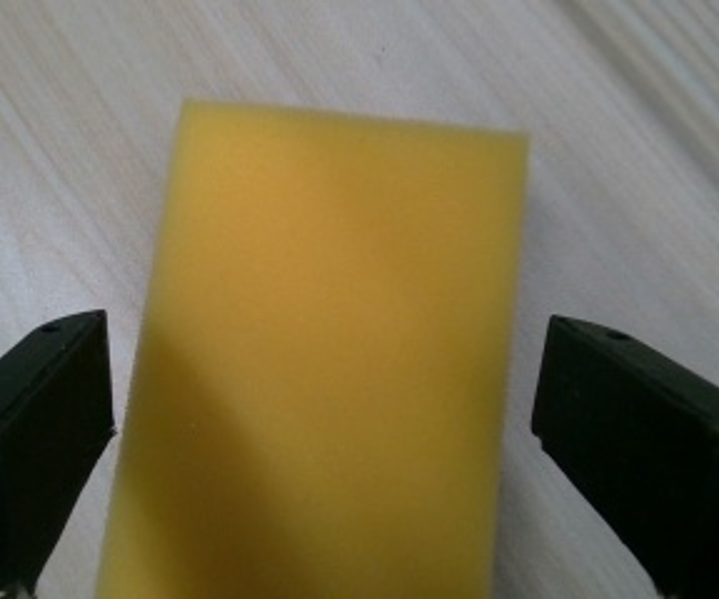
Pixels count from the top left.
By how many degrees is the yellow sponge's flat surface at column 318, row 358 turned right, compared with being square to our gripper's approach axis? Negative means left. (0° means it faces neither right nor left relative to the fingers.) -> -4
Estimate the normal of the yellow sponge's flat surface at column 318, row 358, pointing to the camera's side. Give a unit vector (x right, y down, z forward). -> [0.10, -0.12, -0.99]
